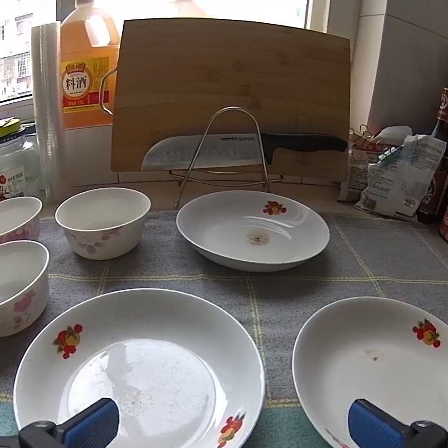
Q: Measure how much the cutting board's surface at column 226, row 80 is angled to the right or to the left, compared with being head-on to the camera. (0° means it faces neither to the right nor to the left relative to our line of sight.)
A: 6° to the right
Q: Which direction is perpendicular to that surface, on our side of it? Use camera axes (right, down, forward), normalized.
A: x=0.09, y=0.10, z=-0.99
